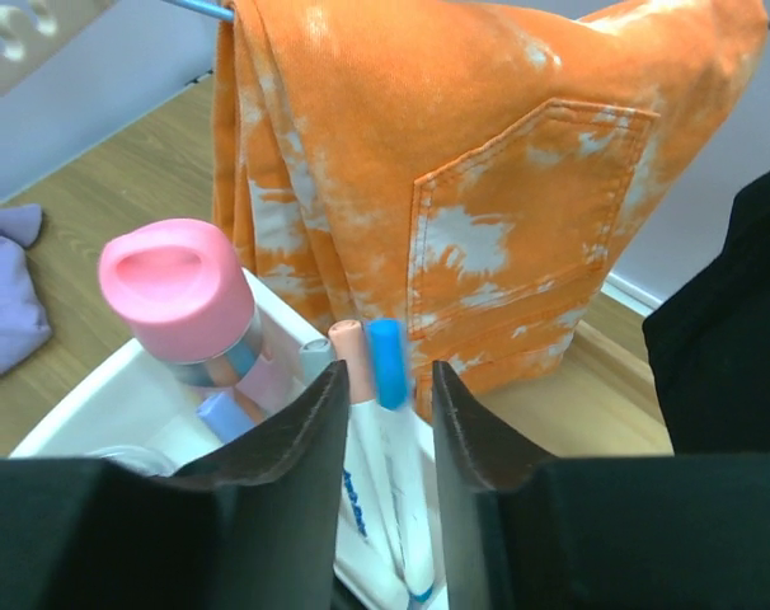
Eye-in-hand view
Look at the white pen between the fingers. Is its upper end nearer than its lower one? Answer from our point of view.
yes

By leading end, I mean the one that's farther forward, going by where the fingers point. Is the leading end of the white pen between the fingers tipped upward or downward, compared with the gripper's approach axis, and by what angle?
62 deg up

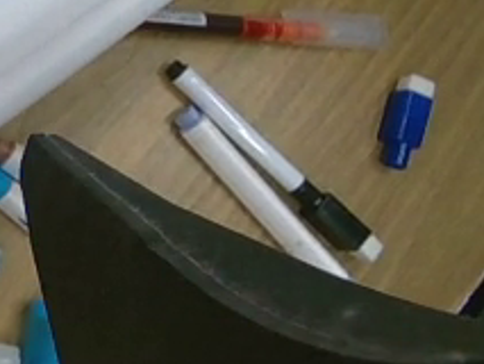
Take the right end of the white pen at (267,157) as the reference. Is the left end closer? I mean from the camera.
yes

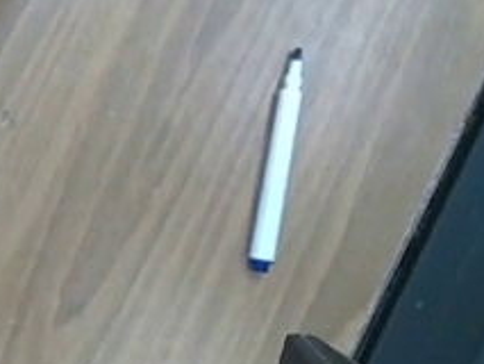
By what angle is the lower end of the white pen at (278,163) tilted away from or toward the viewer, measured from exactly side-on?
8 deg toward

